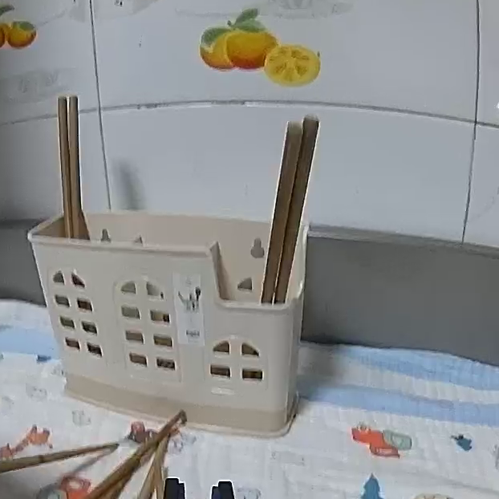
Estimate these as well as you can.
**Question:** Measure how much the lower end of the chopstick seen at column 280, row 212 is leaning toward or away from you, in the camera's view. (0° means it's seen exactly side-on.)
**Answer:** Away by 48°.

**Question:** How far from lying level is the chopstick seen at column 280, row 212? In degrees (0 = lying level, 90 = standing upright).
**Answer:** 60°.

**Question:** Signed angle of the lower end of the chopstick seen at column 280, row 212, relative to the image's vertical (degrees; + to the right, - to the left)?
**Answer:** -9

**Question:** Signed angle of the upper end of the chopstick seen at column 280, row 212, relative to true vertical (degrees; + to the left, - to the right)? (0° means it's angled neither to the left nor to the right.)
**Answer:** -7

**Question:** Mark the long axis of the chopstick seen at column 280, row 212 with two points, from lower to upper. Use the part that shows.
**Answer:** column 264, row 303 and column 295, row 121

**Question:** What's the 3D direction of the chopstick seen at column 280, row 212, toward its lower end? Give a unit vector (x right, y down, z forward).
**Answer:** [-0.07, 0.64, 0.77]

